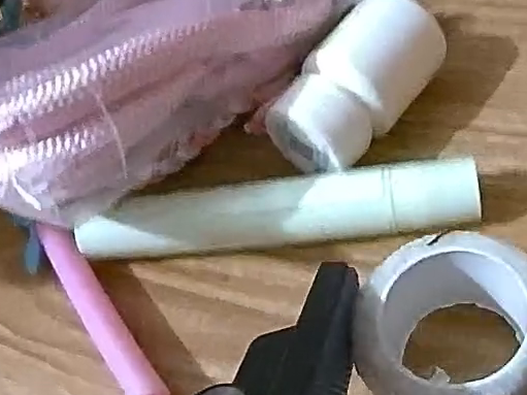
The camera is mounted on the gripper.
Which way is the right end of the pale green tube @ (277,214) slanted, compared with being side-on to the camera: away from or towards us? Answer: Towards
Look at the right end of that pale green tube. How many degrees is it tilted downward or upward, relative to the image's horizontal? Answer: Up by 6 deg
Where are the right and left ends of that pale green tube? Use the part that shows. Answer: (481,189) and (74,233)
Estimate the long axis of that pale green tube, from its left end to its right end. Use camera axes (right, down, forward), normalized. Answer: (0.95, -0.11, -0.29)
